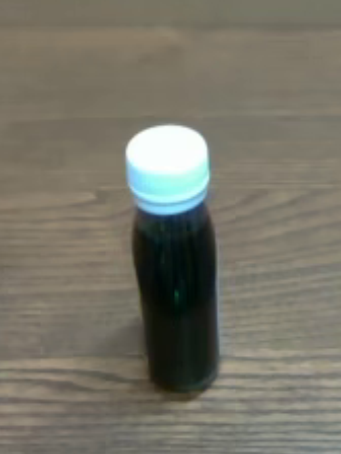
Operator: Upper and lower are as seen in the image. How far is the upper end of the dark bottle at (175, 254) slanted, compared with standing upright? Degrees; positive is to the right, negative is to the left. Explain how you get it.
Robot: Ends: upper (165, 126); lower (185, 392)
Axis, lower to upper (right, down, forward): (-0.08, -0.85, -0.53)
Up: (-0.07, -0.77, -0.64)
Result: 0
